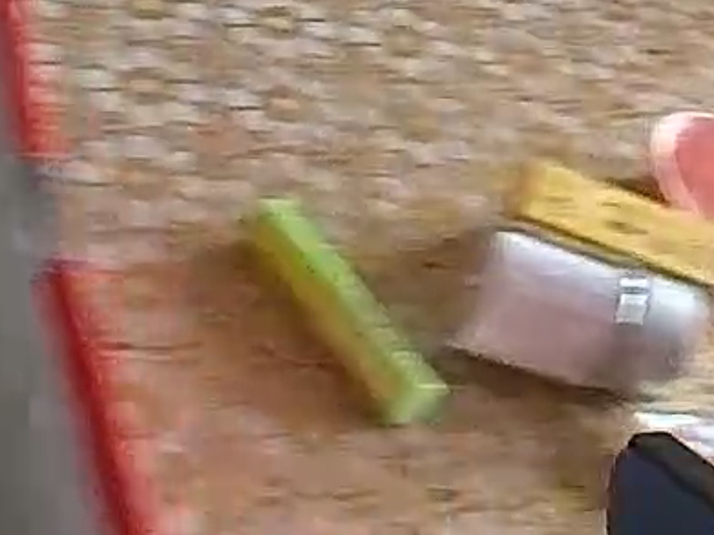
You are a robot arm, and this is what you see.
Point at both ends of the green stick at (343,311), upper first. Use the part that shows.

(259,205) and (427,417)

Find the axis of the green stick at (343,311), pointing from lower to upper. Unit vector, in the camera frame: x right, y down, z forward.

[-0.57, -0.70, 0.44]

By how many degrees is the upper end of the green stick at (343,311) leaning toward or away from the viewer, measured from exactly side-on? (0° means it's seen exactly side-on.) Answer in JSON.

{"direction": "away", "degrees": 25}

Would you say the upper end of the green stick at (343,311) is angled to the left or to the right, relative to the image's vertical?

left

